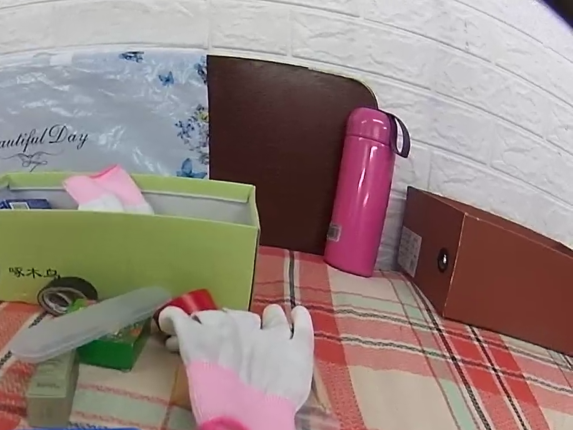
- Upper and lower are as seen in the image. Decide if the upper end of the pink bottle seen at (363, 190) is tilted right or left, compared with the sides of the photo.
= right
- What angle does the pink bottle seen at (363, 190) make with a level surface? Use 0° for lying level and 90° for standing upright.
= 77°
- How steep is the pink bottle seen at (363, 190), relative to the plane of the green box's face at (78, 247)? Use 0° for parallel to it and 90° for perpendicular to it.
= 15°
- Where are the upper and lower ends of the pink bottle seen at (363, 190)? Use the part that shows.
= (374, 108) and (346, 271)
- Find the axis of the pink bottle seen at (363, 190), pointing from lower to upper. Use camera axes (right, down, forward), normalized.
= x=0.23, y=-0.97, z=0.01
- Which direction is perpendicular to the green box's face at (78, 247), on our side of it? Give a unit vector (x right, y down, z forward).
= x=0.07, y=0.26, z=-0.96
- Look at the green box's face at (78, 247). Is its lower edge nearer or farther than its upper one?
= farther
